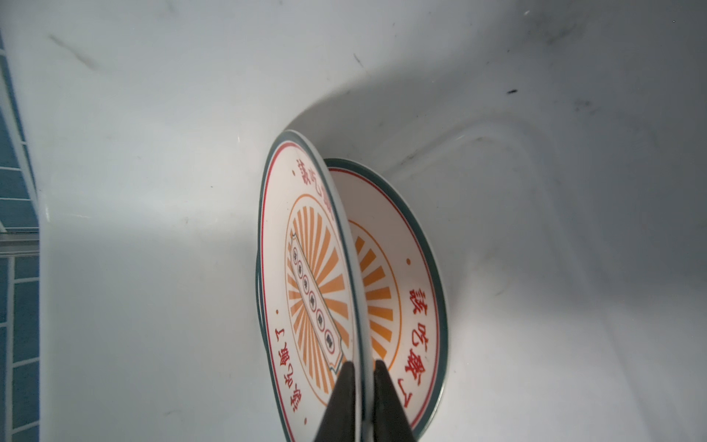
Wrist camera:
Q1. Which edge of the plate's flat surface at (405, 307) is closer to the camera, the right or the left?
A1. The right edge

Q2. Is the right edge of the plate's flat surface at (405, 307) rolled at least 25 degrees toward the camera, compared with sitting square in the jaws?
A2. Yep

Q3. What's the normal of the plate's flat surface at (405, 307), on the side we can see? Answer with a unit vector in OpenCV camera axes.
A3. [-0.64, -0.02, -0.76]

